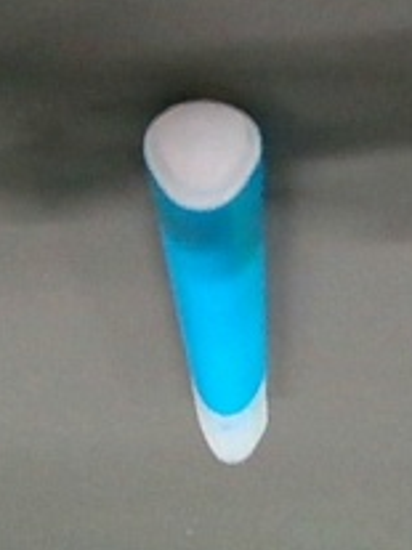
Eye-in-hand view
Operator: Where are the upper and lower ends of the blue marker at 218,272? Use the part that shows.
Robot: 199,101 and 238,461
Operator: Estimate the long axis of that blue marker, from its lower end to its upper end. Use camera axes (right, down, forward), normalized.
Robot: [-0.06, -0.43, -0.90]
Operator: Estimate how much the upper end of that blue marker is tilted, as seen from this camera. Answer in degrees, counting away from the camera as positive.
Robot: -67
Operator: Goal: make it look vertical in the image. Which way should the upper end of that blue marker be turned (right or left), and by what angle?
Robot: turn it right by 6 deg
